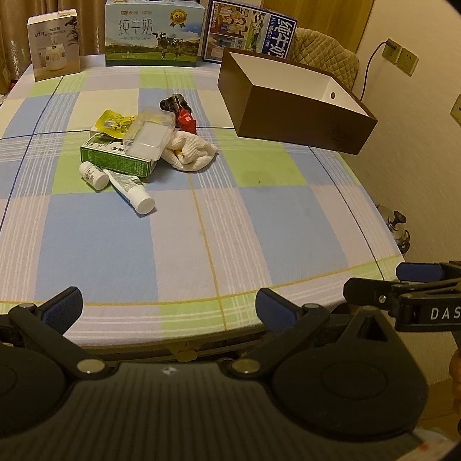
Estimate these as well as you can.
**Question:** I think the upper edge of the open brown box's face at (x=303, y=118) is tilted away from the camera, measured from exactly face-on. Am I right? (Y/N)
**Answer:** N

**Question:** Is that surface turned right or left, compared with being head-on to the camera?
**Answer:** Right.

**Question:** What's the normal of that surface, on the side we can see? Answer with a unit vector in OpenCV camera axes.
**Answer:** [0.15, 0.84, -0.52]

